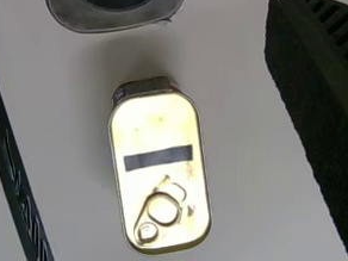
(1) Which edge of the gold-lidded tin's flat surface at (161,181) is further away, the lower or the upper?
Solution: the lower edge
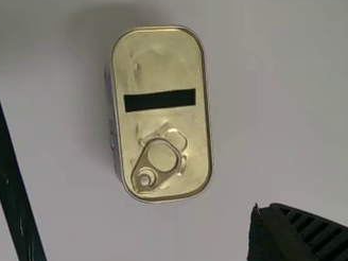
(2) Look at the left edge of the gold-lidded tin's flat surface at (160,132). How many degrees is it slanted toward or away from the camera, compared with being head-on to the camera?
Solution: toward the camera by 13°
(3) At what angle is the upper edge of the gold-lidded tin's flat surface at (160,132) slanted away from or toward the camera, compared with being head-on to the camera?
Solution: away from the camera by 2°
